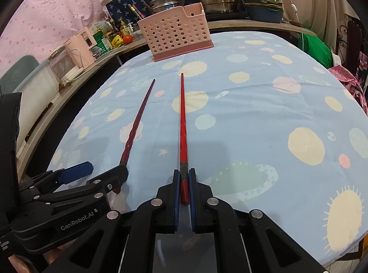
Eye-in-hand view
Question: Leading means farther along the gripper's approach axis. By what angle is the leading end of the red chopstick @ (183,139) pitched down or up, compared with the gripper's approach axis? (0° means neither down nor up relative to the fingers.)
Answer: 34° up.

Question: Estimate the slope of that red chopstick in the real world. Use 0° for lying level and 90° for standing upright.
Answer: 2°.

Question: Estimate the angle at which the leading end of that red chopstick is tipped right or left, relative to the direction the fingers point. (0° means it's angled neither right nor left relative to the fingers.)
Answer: 2° left.

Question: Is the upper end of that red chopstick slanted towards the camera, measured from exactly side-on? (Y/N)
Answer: N

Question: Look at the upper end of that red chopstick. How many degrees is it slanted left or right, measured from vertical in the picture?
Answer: 1° left.

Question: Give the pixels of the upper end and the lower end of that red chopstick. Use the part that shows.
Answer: (182,73) and (185,204)

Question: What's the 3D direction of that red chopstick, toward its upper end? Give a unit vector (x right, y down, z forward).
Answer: (-0.02, -0.74, 0.68)

